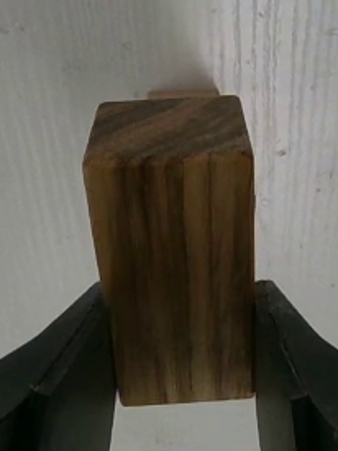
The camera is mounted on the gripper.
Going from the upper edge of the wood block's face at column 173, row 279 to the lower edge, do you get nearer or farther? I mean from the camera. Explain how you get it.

Normal (right, down, forward): (0.01, 0.51, -0.86)
Result: Farther.

